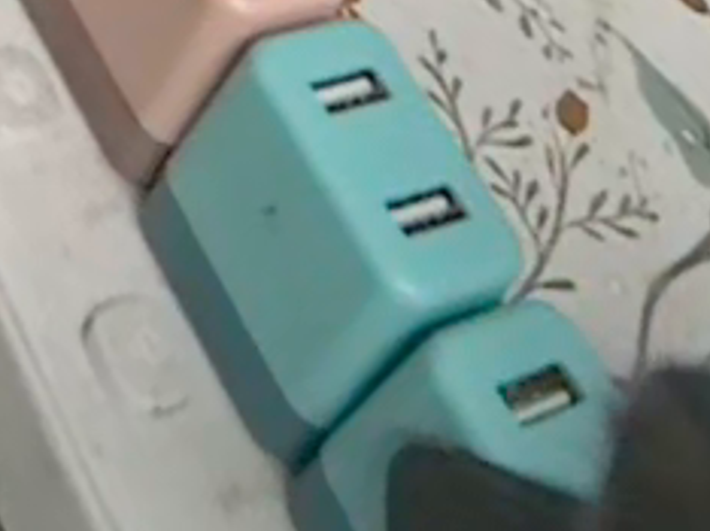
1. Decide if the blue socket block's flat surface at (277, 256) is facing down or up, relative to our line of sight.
down
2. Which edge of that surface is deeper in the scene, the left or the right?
the left edge
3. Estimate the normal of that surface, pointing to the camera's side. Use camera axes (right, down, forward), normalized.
[-0.72, 0.26, -0.64]
